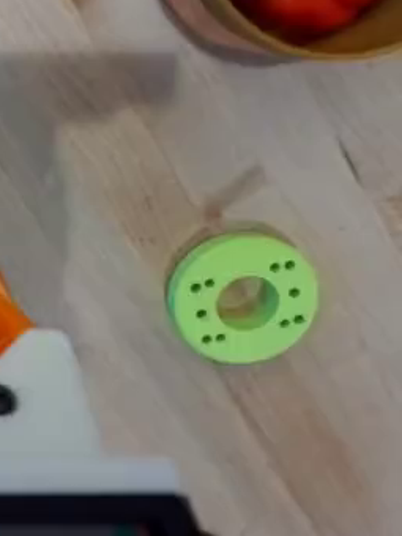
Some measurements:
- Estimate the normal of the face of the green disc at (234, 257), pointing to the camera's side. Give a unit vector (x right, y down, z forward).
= (0.33, 0.30, -0.90)
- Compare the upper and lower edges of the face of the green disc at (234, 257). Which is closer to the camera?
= the upper edge
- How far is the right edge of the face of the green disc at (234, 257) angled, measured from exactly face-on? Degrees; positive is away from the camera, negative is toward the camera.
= 23
